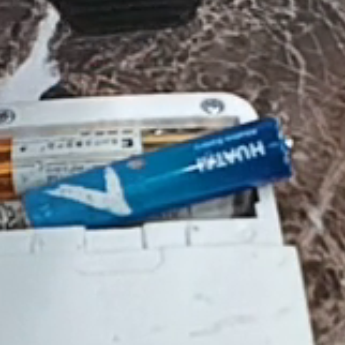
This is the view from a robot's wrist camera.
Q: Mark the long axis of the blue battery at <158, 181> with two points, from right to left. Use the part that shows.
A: <289, 146> and <27, 220>
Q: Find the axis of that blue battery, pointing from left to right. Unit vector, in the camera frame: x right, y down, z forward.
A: x=0.96, y=-0.27, z=-0.01
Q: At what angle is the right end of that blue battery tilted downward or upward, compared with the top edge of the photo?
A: up by 16 degrees
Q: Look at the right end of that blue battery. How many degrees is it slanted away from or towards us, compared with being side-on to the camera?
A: towards by 2 degrees
